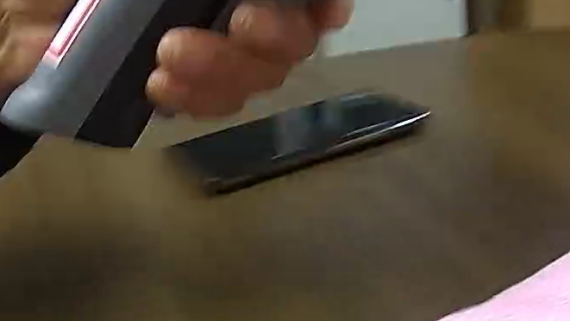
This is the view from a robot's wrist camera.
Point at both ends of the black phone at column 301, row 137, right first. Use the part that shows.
column 425, row 102 and column 176, row 174
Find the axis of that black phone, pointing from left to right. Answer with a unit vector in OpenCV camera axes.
(0.88, -0.27, 0.40)
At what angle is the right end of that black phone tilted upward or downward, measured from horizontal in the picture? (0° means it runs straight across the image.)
Up by 16°.
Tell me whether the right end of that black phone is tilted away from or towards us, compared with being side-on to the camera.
Away.
